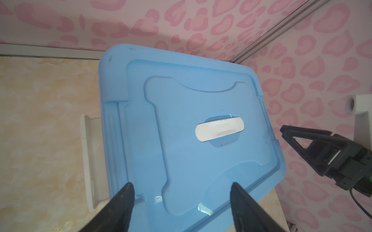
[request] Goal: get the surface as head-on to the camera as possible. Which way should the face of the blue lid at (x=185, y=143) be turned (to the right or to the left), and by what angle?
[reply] turn it 32 degrees left
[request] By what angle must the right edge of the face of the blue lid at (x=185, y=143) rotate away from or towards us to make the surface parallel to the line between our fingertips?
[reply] turn it 29 degrees towards us
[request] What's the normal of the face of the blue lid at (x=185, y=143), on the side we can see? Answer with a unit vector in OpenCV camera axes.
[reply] [0.53, -0.26, -0.81]
